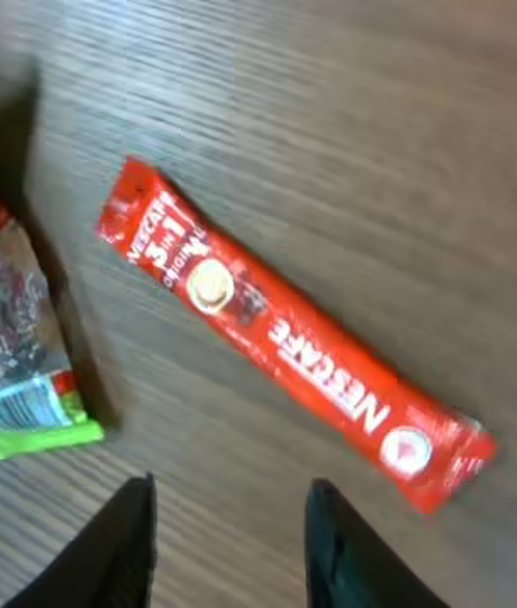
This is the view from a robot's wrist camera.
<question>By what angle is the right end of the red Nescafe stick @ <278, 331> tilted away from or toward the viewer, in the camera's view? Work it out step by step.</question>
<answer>Ends: right <462, 490>; left <108, 184>
Axis, left to right (right, down, forward): (0.75, 0.64, -0.17)
Result: 7 degrees toward</answer>
